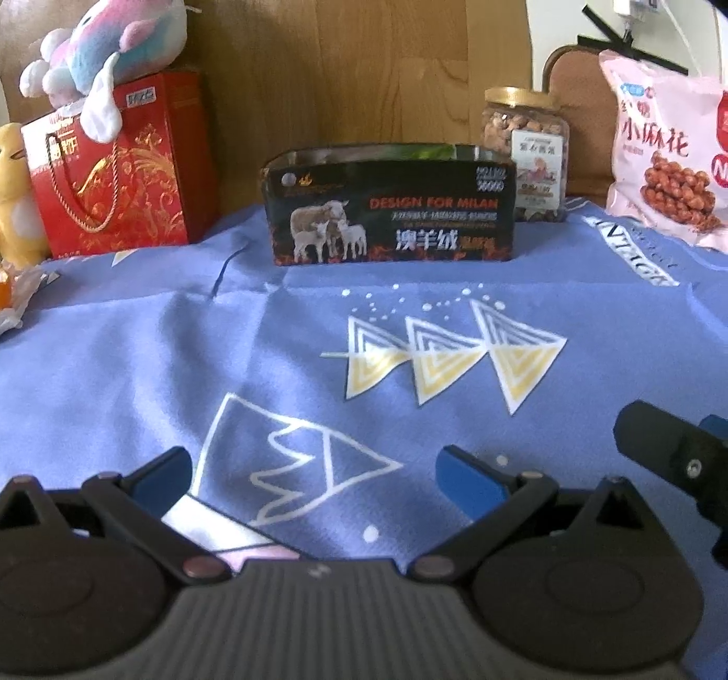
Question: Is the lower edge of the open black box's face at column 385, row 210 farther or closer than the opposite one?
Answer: farther

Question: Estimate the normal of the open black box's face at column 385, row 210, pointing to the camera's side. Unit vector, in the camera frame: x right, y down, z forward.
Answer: (-0.01, 0.56, -0.83)

